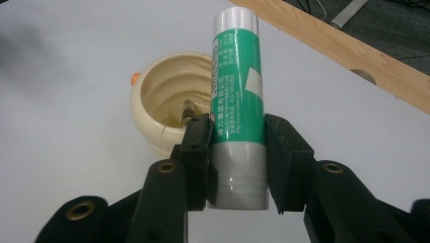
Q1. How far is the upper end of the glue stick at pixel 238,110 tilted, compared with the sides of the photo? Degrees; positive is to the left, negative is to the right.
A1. 2

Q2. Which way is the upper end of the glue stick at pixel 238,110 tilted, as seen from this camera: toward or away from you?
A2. away from me

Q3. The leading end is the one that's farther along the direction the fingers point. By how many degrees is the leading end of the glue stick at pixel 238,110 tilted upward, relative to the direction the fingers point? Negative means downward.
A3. 52

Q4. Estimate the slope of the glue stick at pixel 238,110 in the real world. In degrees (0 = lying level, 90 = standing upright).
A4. 7°

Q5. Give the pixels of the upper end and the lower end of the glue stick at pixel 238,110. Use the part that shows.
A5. 235,7 and 241,209

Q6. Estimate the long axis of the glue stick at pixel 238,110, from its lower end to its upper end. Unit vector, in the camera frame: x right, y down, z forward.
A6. (0.01, -0.94, 0.34)

